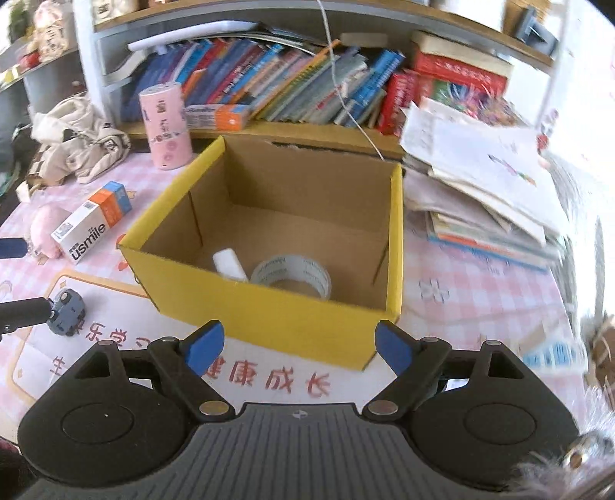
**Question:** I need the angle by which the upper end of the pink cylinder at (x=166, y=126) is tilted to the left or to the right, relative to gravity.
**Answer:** right by 2°

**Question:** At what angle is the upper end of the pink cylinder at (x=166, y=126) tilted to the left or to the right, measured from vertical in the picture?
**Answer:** left by 10°

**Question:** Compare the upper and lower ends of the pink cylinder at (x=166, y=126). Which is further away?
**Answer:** lower

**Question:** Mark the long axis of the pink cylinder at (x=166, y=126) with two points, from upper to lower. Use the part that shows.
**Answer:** (x=159, y=84) and (x=174, y=169)

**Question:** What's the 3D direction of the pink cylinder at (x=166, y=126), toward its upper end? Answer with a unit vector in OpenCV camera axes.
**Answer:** (0.07, -0.71, -0.70)

